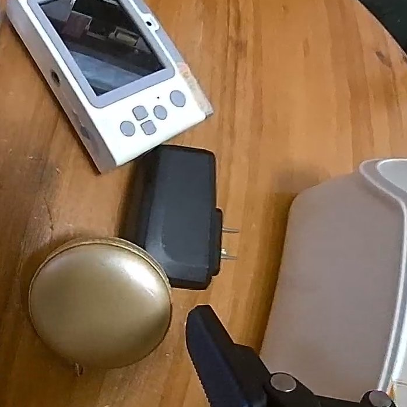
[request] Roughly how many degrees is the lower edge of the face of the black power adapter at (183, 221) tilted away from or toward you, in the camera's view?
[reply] 8° toward.
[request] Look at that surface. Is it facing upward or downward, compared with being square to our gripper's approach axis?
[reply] Up.
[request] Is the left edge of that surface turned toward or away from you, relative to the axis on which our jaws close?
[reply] Toward.
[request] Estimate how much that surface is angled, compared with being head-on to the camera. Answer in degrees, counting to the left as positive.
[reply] -25
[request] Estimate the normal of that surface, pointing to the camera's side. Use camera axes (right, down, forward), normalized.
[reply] x=0.47, y=-0.17, z=-0.86
